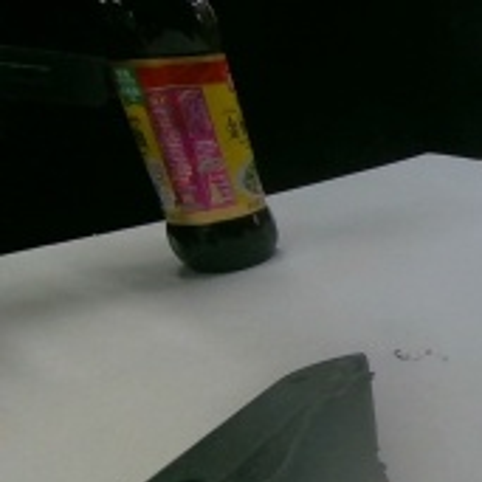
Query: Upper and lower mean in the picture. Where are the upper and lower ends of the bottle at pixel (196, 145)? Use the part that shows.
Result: (142, 0) and (240, 268)
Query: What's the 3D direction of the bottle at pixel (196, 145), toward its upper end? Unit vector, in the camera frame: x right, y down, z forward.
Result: (-0.26, -0.92, -0.30)
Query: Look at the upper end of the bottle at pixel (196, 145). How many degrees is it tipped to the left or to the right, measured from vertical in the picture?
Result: 20 degrees to the left.
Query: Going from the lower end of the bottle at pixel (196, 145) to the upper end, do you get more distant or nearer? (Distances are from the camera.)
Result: Nearer.
